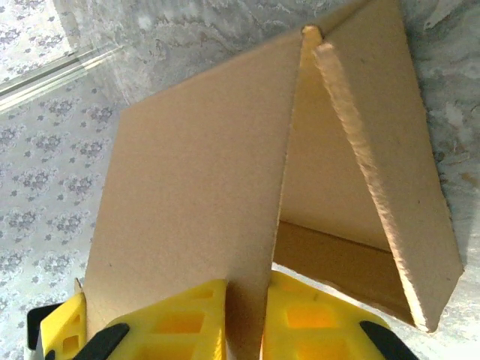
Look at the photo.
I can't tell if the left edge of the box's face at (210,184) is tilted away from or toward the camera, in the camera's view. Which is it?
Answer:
away
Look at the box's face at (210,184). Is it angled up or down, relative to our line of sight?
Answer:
up
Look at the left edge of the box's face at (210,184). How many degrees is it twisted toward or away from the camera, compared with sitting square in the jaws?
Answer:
49° away
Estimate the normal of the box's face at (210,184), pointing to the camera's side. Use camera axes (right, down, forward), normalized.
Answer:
x=-0.77, y=-0.15, z=-0.62
